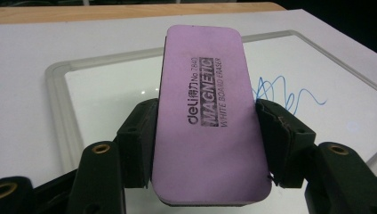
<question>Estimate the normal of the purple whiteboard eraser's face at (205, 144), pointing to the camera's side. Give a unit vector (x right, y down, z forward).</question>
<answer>(0.09, -0.44, -0.89)</answer>
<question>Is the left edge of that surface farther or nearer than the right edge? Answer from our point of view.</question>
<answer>Nearer</answer>
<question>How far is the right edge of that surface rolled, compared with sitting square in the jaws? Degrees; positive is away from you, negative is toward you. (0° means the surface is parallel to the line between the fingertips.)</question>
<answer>5</answer>
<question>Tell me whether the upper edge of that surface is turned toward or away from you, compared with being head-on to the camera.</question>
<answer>Away from me</answer>
